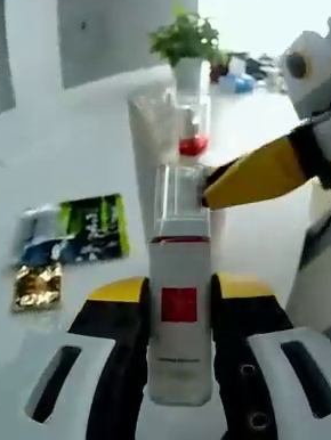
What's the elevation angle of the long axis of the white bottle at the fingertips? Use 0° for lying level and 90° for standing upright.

27°

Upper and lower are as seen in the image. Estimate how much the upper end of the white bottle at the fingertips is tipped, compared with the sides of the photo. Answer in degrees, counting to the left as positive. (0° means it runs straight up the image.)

0

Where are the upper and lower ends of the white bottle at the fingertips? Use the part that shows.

179,164 and 180,405

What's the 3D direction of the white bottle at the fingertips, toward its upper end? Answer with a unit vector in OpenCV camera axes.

[0.01, -0.95, 0.32]

